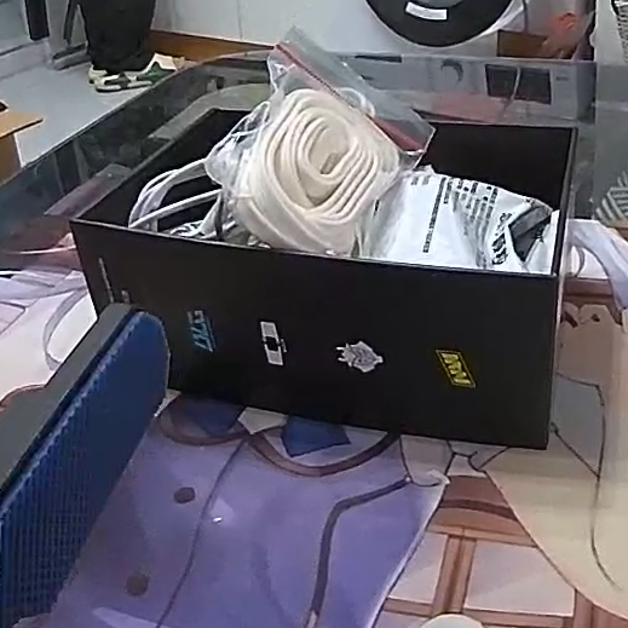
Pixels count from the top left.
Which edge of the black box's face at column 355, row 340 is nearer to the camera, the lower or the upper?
the upper edge

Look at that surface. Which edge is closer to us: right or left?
the right edge

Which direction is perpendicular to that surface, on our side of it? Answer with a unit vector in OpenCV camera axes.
x=-0.35, y=0.57, z=-0.74

